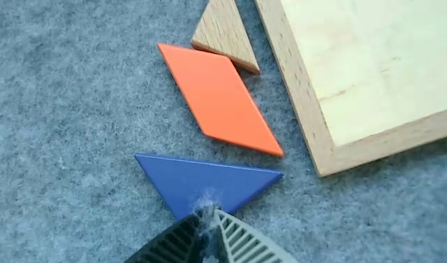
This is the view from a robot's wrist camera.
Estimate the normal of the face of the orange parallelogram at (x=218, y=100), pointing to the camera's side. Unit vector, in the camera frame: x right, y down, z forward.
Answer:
[-0.19, -0.19, -0.96]
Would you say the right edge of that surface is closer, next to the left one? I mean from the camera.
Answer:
Yes.
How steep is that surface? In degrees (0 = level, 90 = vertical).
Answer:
1°.
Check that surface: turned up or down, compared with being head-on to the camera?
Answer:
Up.
